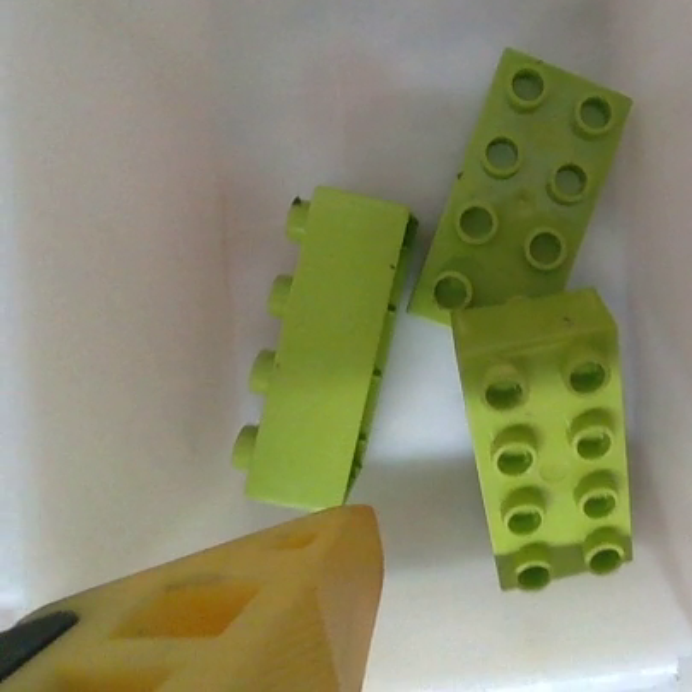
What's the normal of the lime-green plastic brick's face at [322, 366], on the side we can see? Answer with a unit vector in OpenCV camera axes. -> x=-0.20, y=0.10, z=-0.98
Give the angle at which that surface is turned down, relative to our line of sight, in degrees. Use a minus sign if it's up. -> 7
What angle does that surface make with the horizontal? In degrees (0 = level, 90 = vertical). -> 2 degrees.
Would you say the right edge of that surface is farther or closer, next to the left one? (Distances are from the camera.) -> Closer.
